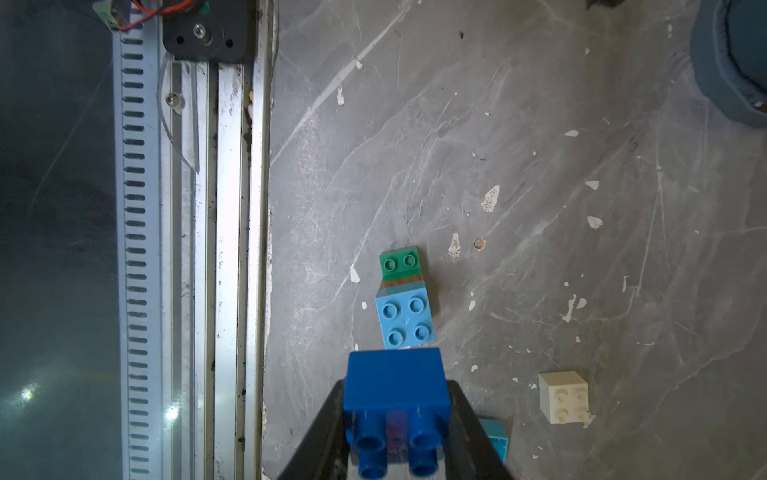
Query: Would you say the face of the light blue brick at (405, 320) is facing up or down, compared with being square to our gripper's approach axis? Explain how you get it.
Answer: Normal (right, down, forward): (-0.06, 0.13, -0.99)
Fingers: (0.04, -0.44, 0.90)
Result: Up.
